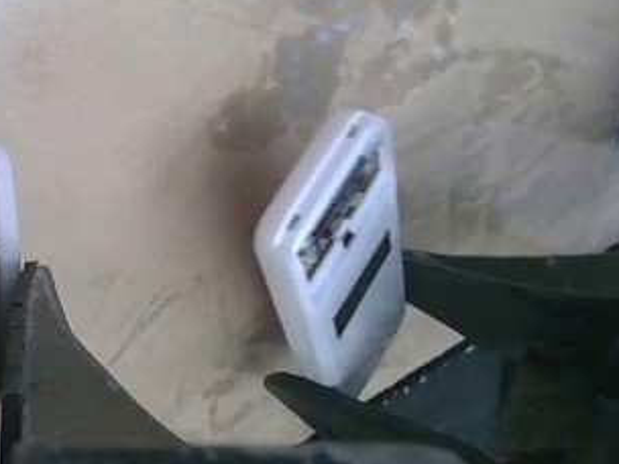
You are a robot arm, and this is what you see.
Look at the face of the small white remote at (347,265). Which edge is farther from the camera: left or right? Right
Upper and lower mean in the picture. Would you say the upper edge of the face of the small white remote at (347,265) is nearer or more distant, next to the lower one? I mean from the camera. Nearer
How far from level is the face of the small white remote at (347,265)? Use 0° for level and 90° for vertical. 10°
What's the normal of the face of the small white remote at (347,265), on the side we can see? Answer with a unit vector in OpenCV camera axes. x=0.85, y=0.35, z=-0.40
